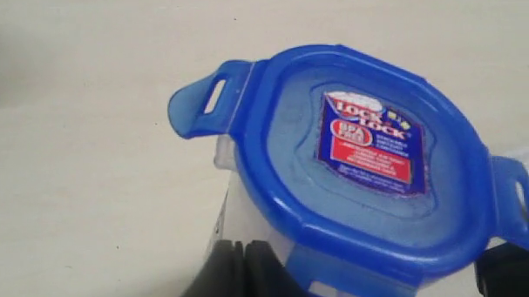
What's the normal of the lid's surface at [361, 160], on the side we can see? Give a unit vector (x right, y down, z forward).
[0.27, -0.62, -0.74]
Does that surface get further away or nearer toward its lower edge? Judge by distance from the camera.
nearer
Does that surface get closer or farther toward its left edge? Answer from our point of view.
closer
